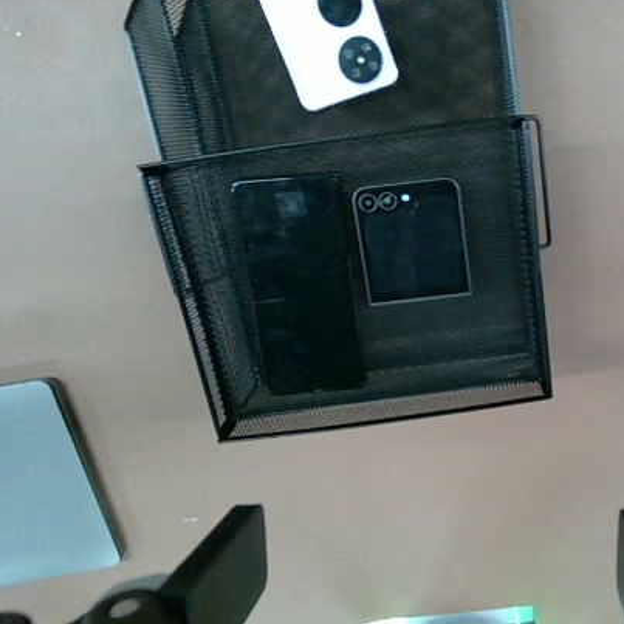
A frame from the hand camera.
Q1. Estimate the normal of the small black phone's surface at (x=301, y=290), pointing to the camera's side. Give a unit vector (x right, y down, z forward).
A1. [-0.19, 0.32, -0.93]

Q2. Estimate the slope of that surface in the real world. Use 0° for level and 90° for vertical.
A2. 2 deg

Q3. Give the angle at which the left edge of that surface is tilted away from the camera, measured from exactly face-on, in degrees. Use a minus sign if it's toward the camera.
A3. 12

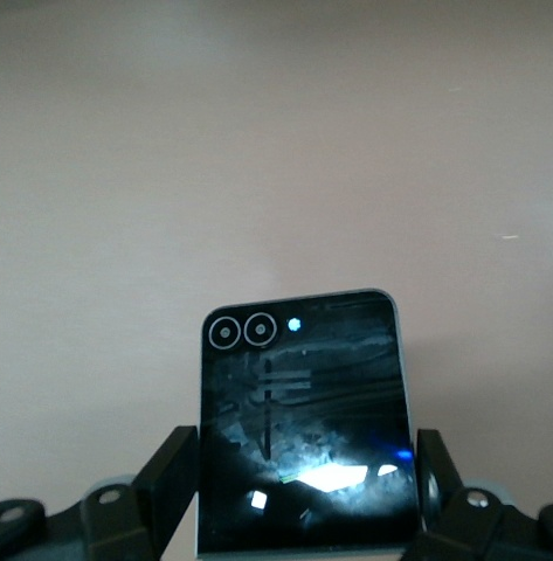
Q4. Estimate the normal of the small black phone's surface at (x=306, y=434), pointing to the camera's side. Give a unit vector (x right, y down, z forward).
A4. [-0.22, -0.34, -0.91]

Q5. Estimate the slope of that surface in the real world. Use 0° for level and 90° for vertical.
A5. 15 deg

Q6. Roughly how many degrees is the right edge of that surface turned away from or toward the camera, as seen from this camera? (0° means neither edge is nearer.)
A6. 9 deg toward

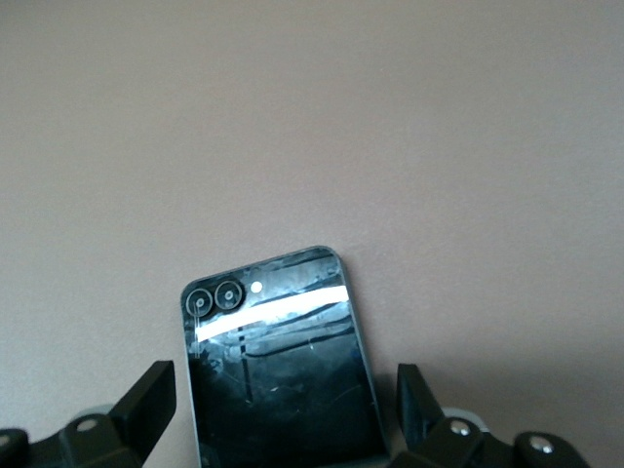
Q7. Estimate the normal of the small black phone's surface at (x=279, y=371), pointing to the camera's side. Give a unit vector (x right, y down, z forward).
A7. [-0.16, -0.25, -0.96]

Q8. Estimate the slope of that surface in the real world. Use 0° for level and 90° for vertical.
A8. 3 deg

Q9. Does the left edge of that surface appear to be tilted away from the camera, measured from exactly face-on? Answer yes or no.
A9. yes

